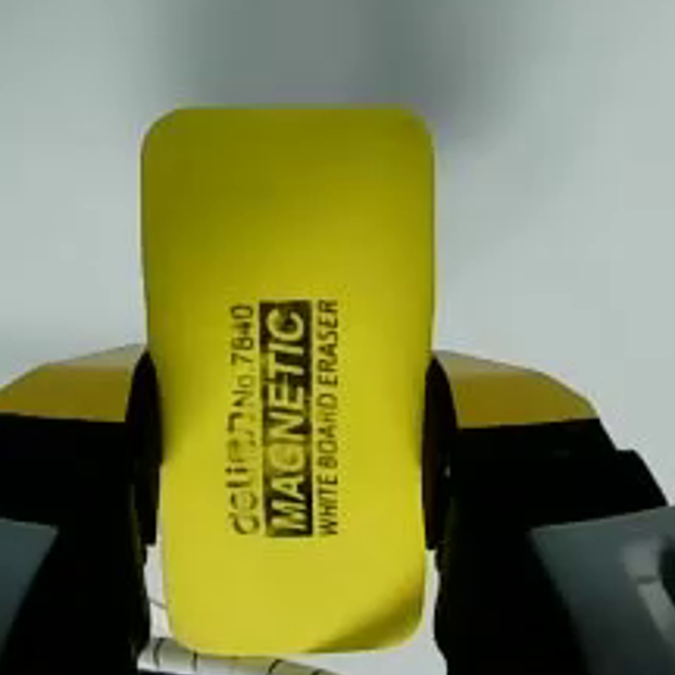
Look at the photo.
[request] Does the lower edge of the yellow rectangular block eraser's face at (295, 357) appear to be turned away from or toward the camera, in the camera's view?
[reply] Away from the camera
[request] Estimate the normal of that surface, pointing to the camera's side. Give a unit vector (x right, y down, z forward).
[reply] x=0.07, y=0.18, z=-0.98
